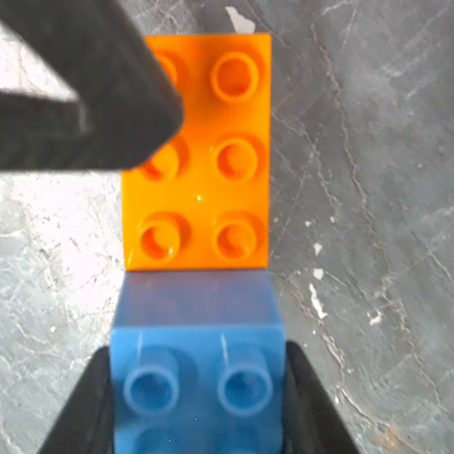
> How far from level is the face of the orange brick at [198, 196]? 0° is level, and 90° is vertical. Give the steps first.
Normal (right, down, forward): x=0.09, y=0.38, z=-0.92
Up: x=0.07, y=0.39, z=-0.92
Result: 1°
